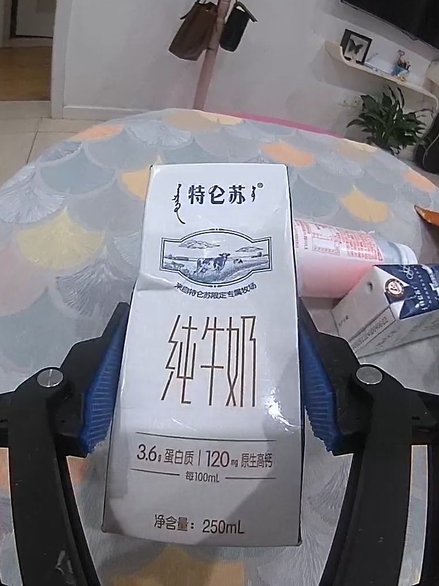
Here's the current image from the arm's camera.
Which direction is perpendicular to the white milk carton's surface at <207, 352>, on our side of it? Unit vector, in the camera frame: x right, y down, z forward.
[-0.06, -0.36, -0.93]
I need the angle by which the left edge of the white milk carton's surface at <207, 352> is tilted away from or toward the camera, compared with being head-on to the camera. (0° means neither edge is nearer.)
5° away
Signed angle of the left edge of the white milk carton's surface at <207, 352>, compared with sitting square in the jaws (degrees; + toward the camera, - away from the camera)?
-5
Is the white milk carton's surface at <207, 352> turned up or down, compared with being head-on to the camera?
up
